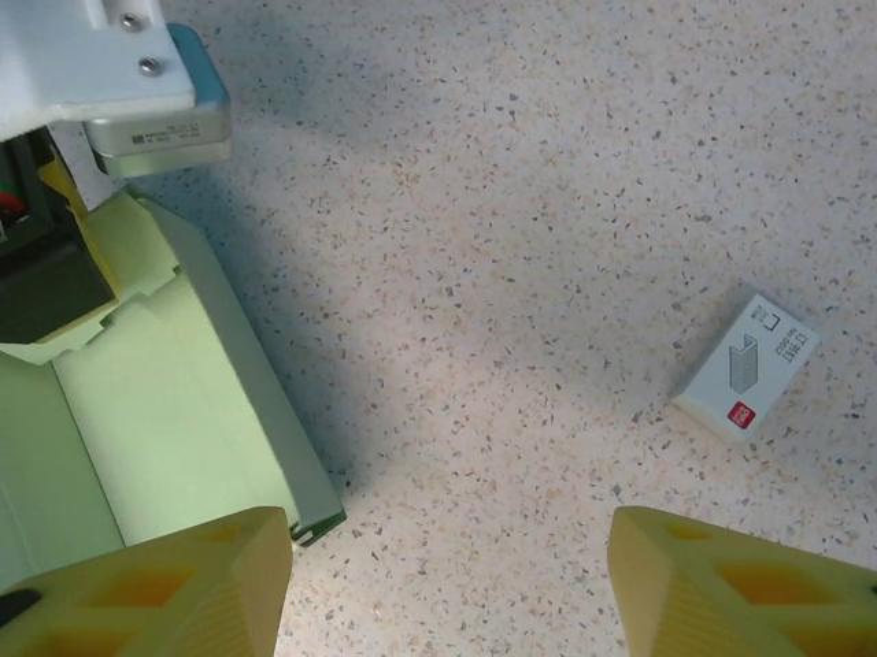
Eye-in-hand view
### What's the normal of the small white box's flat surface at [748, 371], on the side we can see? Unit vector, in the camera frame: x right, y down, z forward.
(-0.12, -0.25, -0.96)

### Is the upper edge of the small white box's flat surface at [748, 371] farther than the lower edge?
Yes

